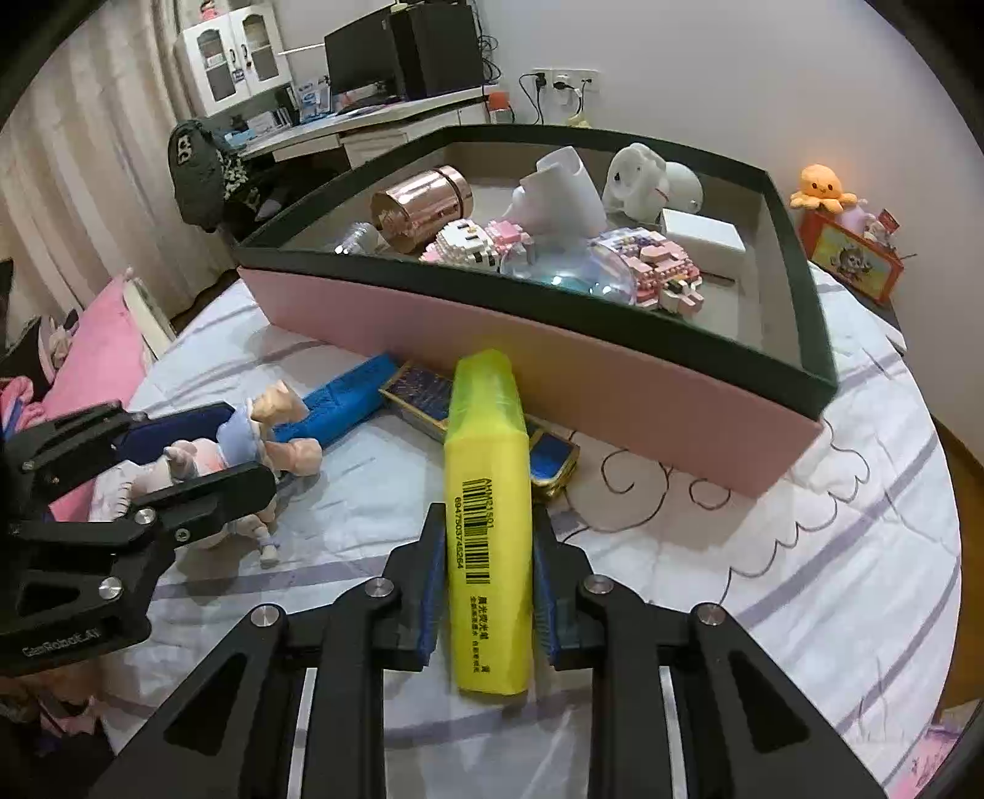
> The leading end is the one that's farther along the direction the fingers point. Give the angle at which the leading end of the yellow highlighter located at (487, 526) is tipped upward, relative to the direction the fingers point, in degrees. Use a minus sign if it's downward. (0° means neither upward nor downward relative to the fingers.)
56
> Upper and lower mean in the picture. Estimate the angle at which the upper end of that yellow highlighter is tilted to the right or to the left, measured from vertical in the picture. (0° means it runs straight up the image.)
0 degrees
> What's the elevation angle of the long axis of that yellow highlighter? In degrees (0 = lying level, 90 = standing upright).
15 degrees
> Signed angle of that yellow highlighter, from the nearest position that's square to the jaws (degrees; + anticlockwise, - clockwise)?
0
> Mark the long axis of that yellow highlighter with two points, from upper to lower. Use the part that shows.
(487, 348) and (487, 700)
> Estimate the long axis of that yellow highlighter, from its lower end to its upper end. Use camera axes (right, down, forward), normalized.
x=0.00, y=-0.92, z=0.39
